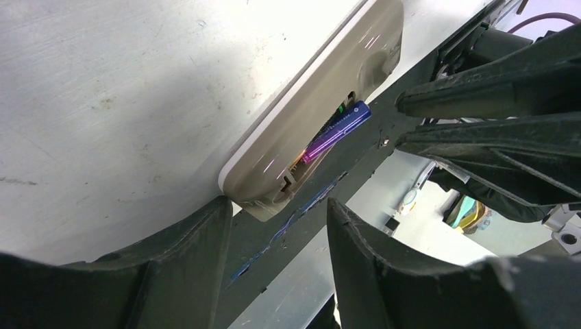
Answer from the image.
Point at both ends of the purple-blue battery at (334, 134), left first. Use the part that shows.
(301, 160) and (368, 106)
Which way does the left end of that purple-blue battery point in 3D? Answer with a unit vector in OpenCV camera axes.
(-0.78, 0.62, -0.10)
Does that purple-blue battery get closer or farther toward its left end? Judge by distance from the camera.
closer
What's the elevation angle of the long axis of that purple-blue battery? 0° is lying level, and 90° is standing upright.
12°
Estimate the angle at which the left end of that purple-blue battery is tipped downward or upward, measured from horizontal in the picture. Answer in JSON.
{"direction": "down", "degrees": 39}
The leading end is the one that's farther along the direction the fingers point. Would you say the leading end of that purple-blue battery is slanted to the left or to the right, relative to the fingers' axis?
right
